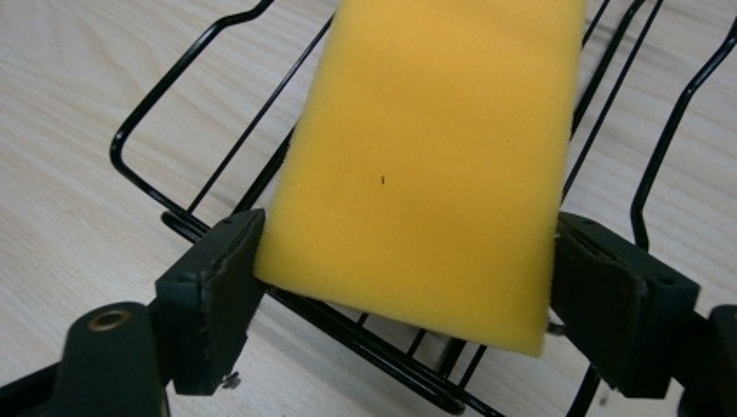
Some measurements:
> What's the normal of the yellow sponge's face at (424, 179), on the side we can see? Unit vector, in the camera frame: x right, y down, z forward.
x=0.00, y=-0.16, z=-0.99
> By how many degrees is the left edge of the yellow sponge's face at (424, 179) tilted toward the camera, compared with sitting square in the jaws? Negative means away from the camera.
-1
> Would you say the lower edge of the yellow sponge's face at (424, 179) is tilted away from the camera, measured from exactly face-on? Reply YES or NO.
NO
